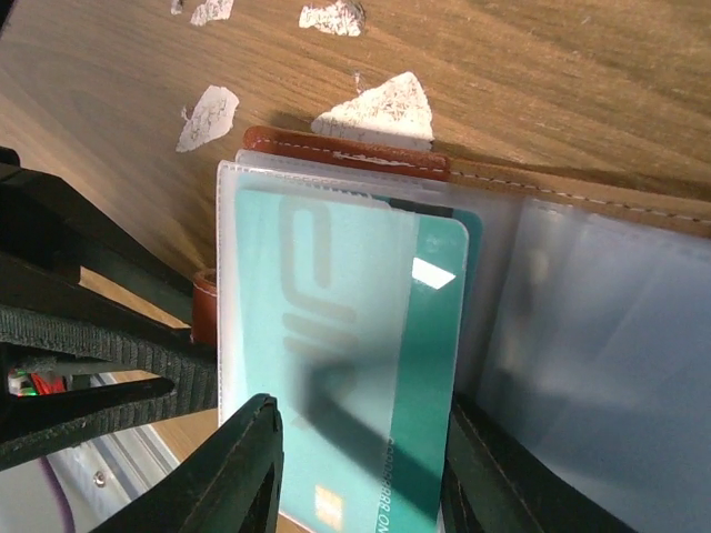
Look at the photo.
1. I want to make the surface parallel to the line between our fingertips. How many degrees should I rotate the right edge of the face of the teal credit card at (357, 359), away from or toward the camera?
turn it 33 deg away from the camera
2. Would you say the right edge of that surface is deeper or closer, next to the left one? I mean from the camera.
closer
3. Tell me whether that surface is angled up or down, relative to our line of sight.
down
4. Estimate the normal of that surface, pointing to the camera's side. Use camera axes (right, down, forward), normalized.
[-0.55, 0.21, -0.81]
